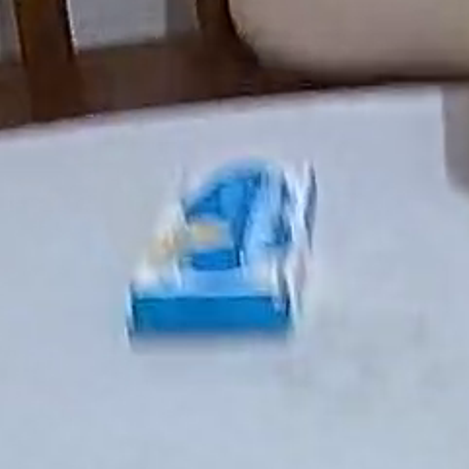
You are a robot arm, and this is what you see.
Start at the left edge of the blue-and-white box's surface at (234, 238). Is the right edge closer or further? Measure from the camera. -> closer
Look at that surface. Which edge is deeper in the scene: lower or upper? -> upper
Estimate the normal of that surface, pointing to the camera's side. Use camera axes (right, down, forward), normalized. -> [-0.12, -0.88, -0.46]
